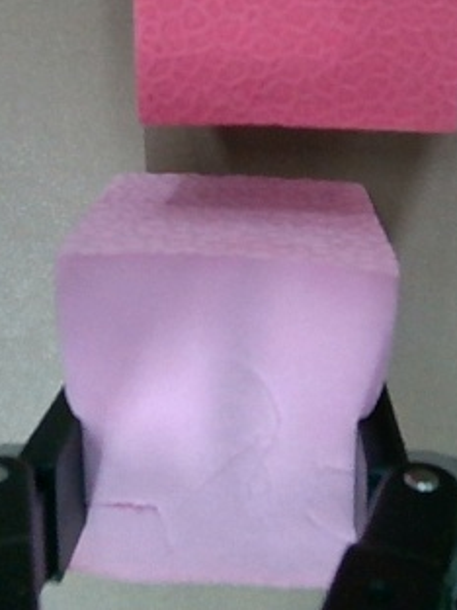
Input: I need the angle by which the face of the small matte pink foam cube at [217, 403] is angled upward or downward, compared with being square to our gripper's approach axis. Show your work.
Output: Normal (right, down, forward): [-0.04, 0.40, -0.92]
Fingers: [0.06, -0.29, 0.96]
Result: 7° downward
